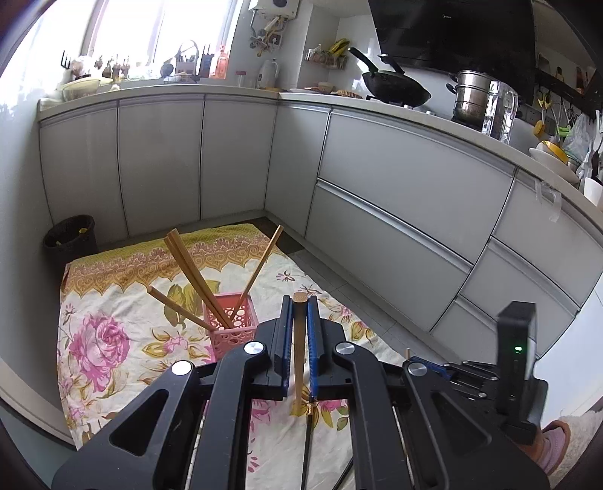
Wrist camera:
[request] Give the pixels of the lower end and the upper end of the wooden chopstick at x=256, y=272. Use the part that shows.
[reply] x=230, y=319 and x=282, y=225
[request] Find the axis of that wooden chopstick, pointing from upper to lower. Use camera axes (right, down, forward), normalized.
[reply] x=-0.50, y=0.87, z=0.02
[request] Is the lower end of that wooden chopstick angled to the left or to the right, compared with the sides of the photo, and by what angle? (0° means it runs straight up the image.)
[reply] left by 29°
